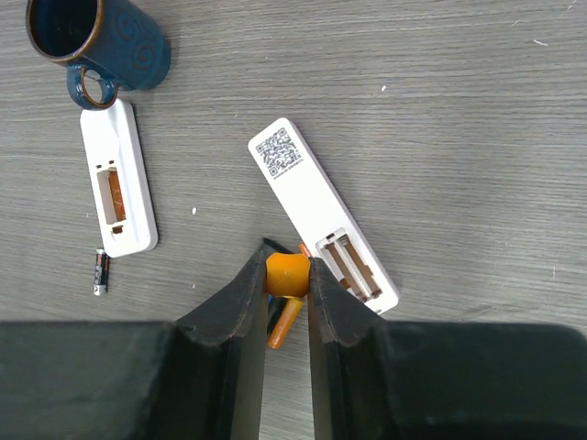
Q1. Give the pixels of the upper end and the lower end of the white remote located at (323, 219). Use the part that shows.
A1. (262, 130) and (386, 312)

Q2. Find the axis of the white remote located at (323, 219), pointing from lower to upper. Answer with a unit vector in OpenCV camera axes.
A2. (-0.55, -0.83, 0.09)

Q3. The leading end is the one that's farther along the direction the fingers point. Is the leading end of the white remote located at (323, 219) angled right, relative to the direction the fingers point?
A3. No.

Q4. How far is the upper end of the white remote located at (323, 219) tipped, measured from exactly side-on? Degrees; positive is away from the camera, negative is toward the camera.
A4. 3

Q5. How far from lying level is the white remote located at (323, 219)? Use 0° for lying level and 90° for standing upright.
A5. 3°.

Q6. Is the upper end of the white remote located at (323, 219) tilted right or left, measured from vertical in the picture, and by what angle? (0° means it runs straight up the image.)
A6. Left by 34°.

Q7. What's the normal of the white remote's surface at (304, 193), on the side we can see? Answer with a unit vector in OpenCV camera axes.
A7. (-0.29, 0.03, -0.96)

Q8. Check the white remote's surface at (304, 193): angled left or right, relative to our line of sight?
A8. Left.

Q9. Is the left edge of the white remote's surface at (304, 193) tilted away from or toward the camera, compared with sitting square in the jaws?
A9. Away.

